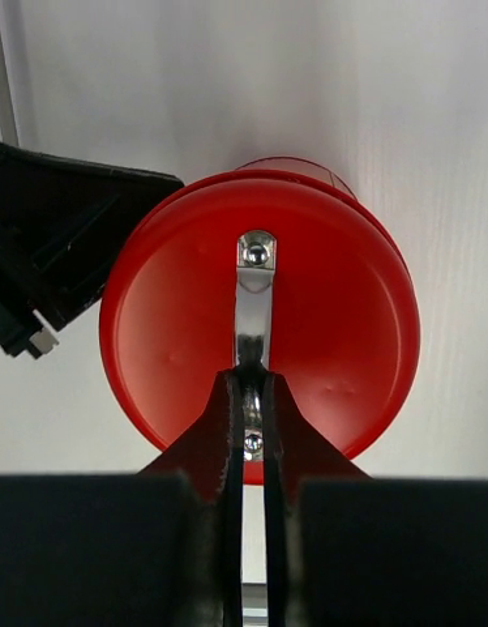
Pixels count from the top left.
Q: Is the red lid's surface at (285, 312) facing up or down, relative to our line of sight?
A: down
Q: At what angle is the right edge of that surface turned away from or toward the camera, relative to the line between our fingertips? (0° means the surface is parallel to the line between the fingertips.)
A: toward by 3°
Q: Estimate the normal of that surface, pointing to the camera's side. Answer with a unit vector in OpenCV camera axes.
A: [-0.09, 0.30, -0.95]
